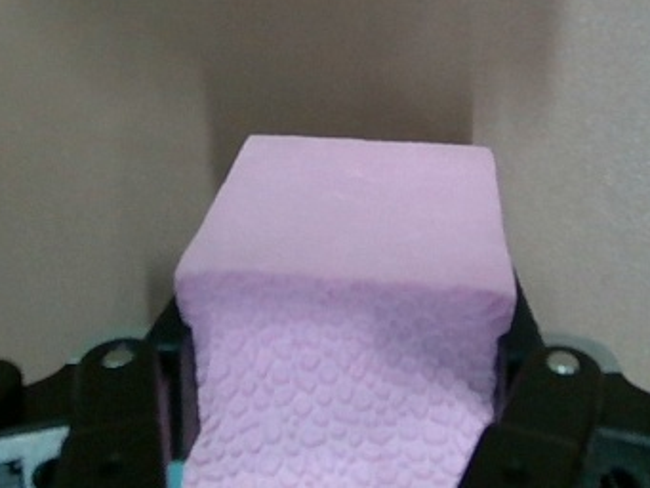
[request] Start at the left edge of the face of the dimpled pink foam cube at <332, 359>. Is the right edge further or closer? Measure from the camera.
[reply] closer
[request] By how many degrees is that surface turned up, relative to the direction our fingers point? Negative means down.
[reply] -5
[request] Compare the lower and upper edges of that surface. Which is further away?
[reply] the lower edge
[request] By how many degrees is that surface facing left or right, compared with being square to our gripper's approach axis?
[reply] left by 3°
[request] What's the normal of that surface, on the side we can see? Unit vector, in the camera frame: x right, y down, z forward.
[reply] [-0.14, 0.43, -0.89]
